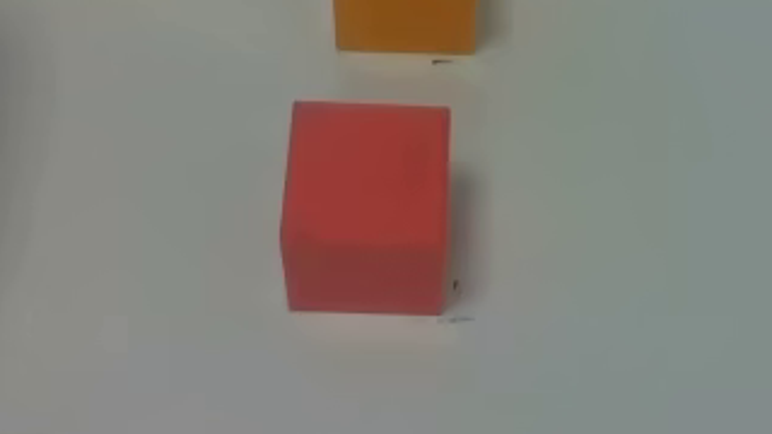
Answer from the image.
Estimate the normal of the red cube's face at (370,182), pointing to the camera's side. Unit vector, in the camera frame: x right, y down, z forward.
x=0.02, y=-0.50, z=-0.87

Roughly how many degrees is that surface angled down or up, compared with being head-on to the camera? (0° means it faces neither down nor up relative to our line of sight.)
31° up

